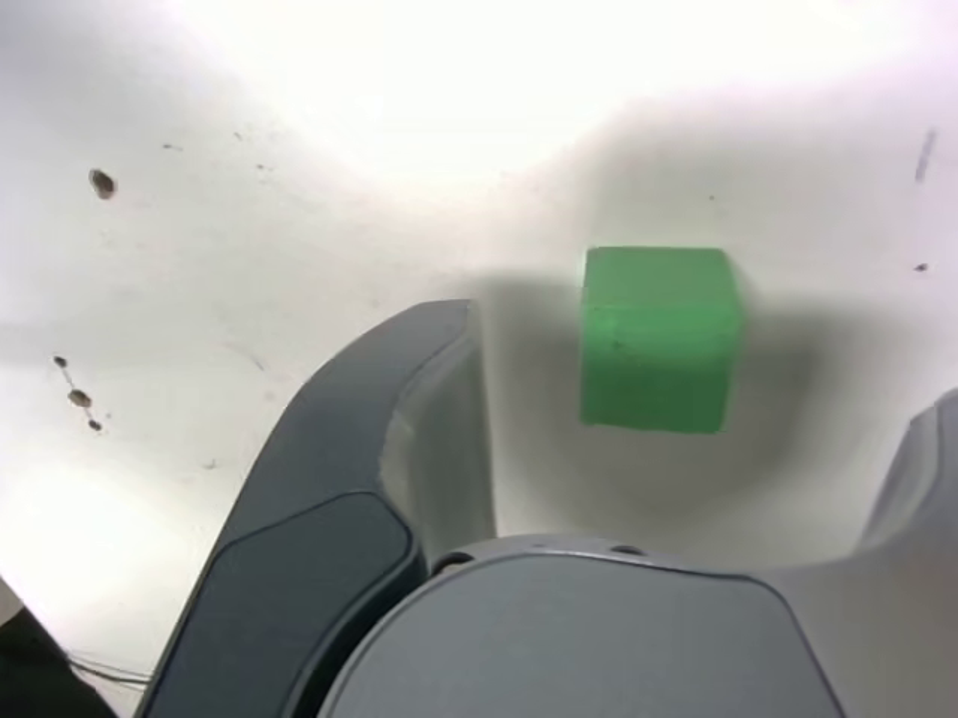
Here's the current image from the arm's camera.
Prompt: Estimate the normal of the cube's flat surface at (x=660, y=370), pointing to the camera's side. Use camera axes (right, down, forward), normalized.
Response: [-0.18, 0.51, -0.84]

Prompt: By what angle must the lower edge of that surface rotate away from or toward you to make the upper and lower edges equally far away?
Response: turn it 31° toward me

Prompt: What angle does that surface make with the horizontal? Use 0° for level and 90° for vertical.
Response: 3°

